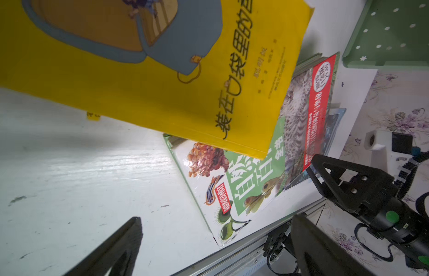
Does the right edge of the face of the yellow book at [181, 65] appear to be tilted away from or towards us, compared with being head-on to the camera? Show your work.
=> Normal (right, down, forward): (0.43, 0.17, -0.89)
Result: away from us
